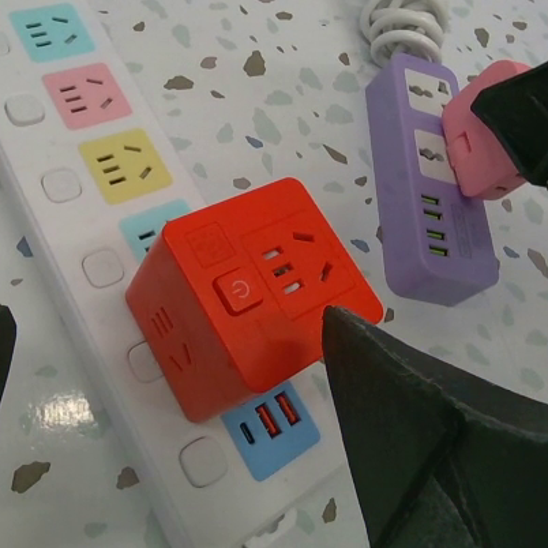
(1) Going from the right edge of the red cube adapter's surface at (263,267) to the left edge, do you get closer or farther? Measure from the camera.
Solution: Closer.
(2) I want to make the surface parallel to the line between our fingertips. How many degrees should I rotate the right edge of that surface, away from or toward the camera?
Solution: Turn it toward the camera by 16 deg.
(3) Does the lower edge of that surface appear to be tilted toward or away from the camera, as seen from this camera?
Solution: Toward.
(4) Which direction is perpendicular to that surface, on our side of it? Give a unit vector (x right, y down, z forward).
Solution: x=0.42, y=-0.38, z=-0.83
